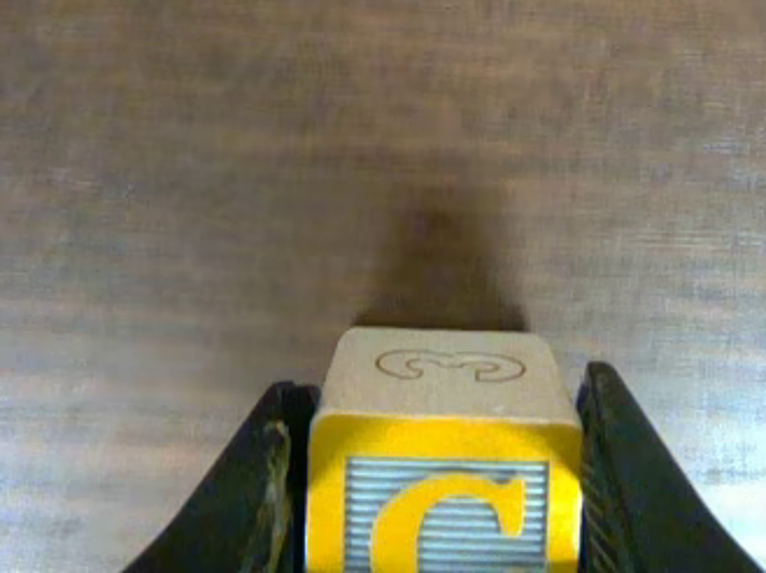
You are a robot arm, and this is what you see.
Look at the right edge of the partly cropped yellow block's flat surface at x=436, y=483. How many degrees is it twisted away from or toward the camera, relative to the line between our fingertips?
1 deg toward the camera.
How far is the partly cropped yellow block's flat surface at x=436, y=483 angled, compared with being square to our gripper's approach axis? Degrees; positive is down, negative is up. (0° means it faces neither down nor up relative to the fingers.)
-19
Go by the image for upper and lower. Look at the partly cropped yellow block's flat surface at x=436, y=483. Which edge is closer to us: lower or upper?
The upper edge.
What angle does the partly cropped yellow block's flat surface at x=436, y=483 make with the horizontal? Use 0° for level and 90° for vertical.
2 deg.
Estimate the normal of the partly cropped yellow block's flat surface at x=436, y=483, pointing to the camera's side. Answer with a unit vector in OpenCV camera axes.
(-0.06, 0.30, -0.95)
